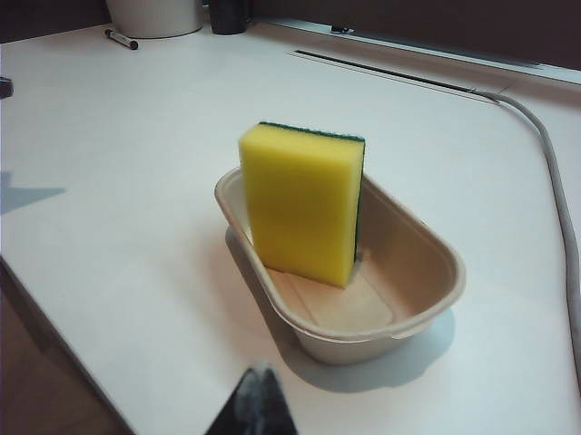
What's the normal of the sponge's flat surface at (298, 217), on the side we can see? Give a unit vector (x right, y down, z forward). (-0.38, 0.61, -0.70)
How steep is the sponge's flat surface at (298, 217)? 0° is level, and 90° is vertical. 86°.
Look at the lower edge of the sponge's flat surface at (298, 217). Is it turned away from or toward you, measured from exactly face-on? Away.
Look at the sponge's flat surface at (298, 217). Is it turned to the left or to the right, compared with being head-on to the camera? Left.
